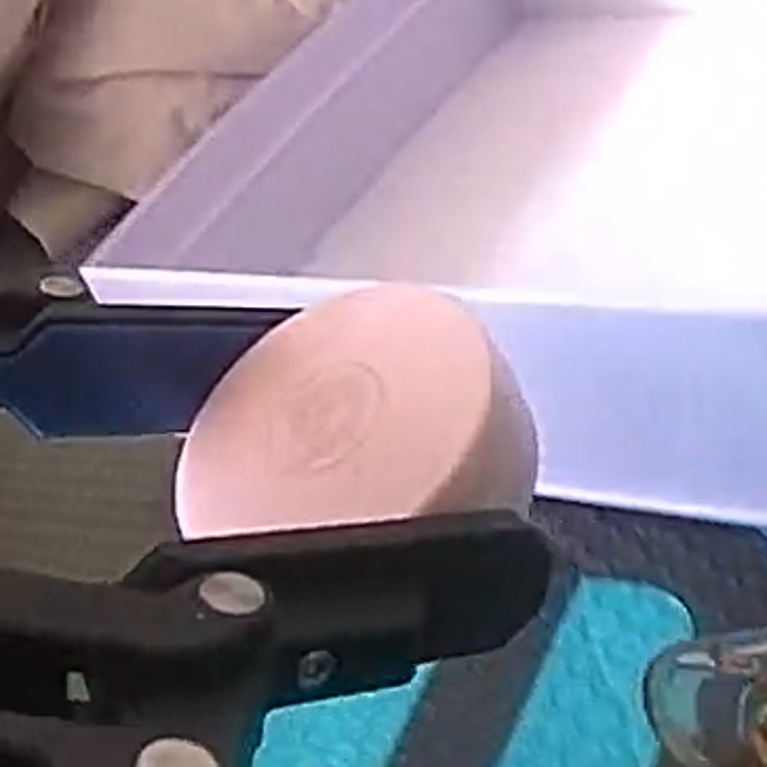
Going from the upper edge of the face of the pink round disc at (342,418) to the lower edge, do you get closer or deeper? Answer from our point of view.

Closer

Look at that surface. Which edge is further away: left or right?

Left

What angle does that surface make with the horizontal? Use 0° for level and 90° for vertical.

8°

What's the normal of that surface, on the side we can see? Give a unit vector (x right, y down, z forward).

x=-0.45, y=-0.60, z=-0.66

